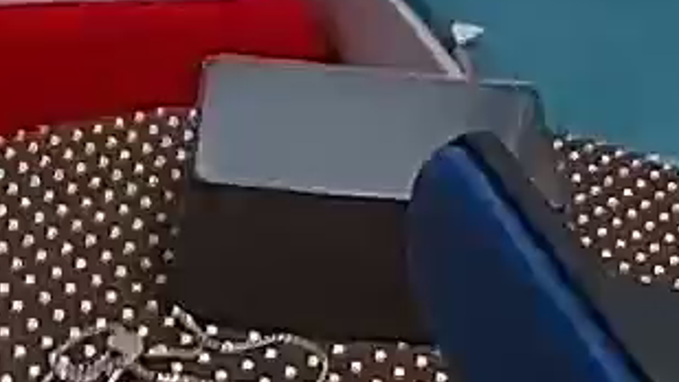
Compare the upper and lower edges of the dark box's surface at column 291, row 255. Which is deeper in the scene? the lower edge
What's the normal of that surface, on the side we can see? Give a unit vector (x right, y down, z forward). x=0.02, y=0.55, z=-0.84
